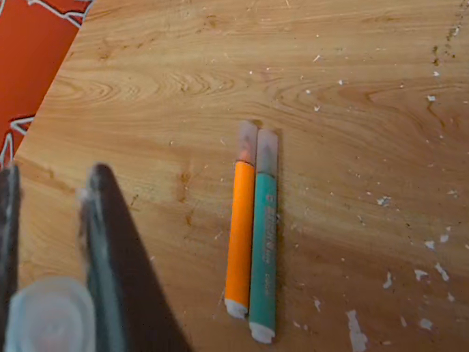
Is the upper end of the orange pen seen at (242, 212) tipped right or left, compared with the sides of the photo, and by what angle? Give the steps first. Ends: upper (249, 121); lower (234, 316)
Result: 4° right
